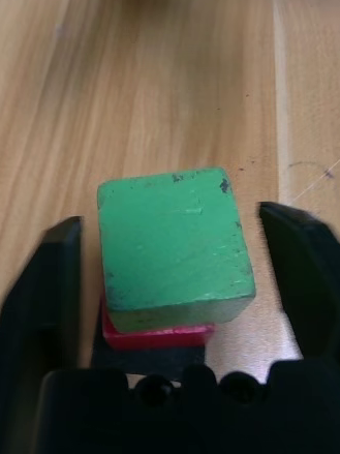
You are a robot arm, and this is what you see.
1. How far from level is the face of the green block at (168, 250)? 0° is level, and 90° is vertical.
2°
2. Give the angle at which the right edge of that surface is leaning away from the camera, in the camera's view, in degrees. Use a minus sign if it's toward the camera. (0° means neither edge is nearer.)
3
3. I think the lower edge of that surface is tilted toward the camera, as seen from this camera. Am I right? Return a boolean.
true
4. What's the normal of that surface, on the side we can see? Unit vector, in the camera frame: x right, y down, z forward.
x=0.05, y=-0.37, z=-0.93
